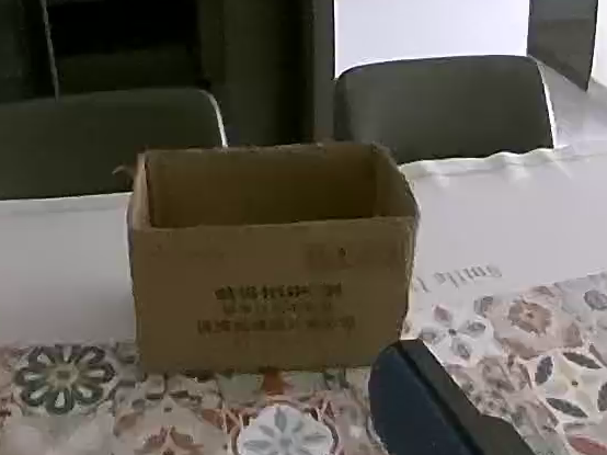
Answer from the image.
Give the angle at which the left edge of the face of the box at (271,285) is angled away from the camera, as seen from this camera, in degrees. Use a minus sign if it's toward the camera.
-4
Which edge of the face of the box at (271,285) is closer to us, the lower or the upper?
Upper
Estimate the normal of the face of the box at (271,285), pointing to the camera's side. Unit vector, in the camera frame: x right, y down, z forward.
[0.11, 0.53, -0.84]
